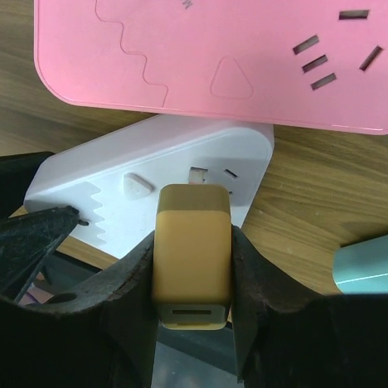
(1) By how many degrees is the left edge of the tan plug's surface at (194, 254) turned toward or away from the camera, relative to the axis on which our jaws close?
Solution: Toward by 3°
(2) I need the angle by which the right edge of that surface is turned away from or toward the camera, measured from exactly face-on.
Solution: 0°
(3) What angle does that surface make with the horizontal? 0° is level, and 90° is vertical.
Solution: 76°
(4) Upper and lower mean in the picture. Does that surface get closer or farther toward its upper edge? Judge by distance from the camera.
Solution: Farther
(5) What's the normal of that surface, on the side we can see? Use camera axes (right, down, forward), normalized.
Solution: (0.01, -0.50, -0.87)
